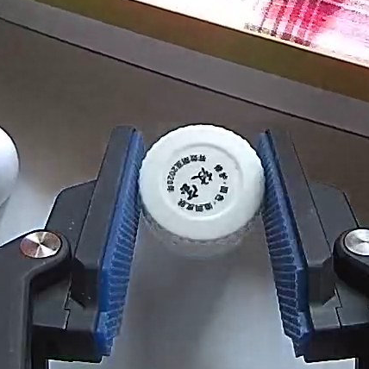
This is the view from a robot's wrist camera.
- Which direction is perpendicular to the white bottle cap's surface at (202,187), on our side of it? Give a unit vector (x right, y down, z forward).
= x=-0.04, y=-0.25, z=-0.97
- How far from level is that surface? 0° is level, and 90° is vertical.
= 4 deg
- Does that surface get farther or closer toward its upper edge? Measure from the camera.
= farther
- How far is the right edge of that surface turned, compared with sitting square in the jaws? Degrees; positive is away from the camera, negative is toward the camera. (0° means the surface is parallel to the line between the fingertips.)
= -2
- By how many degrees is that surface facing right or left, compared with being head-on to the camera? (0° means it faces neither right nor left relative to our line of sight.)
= 0 deg
